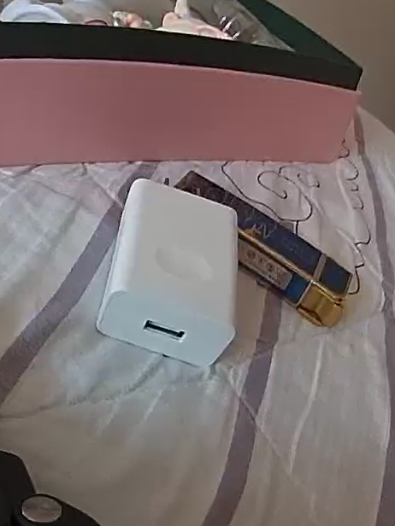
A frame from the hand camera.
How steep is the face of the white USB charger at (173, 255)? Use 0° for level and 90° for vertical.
7 degrees
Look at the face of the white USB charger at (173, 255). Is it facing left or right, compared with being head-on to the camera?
right
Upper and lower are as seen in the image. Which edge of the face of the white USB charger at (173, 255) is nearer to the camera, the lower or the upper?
the lower edge
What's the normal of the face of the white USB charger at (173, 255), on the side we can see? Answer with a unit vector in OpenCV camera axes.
(0.35, -0.63, -0.69)
